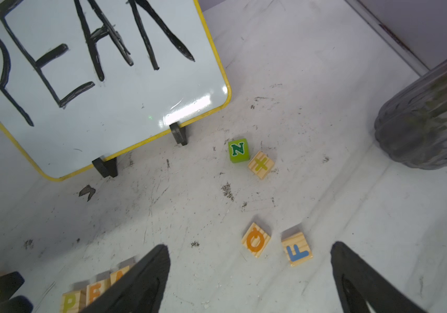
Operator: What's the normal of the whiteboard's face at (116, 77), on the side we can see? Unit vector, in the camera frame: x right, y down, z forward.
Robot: x=-0.06, y=0.35, z=-0.94
